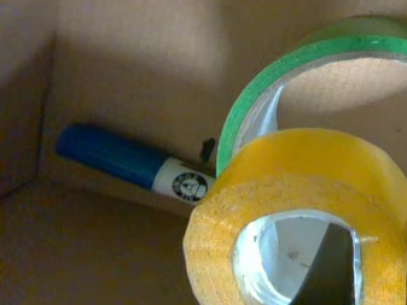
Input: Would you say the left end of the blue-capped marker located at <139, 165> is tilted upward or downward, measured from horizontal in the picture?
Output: up
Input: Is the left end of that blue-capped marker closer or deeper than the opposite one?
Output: deeper
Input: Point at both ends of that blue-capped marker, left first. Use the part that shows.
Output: <61, 134> and <207, 193>
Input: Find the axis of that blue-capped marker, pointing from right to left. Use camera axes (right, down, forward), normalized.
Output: x=-0.87, y=-0.40, z=0.29
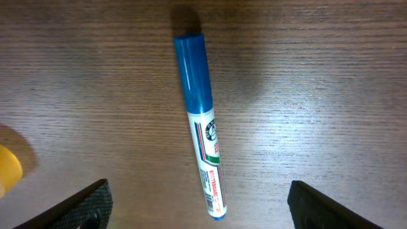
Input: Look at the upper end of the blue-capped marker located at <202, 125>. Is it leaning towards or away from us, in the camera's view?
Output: towards
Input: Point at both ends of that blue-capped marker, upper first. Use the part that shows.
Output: <186, 35> and <218, 220>
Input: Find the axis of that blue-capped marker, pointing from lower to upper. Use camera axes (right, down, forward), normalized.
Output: x=-0.14, y=-0.85, z=-0.51
